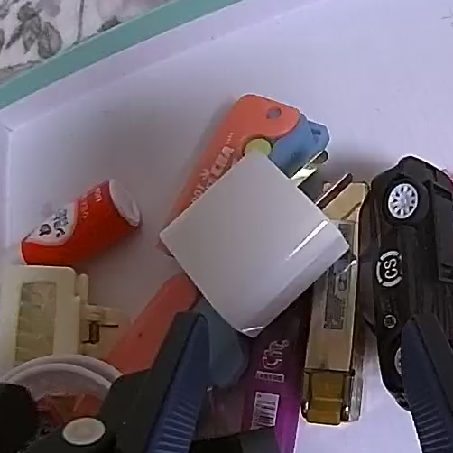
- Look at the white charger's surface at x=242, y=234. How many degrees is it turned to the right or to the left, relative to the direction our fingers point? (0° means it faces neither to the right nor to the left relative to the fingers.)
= 17° left
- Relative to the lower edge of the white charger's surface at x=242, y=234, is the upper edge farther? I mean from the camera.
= yes
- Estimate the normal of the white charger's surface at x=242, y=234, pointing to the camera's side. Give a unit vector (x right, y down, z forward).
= x=-0.35, y=-0.32, z=-0.88
